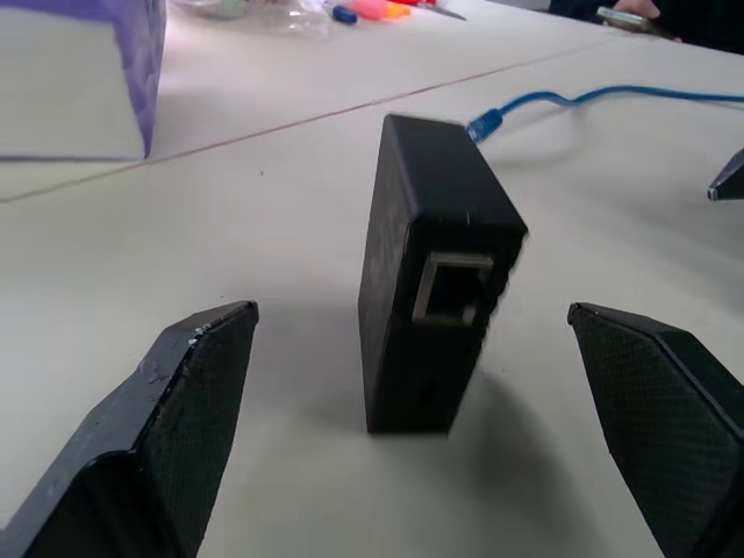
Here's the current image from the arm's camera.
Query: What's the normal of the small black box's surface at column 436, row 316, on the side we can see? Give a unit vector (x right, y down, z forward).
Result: (0.02, 0.57, -0.82)
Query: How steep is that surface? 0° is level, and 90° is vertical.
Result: 85°
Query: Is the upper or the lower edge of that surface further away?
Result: Lower
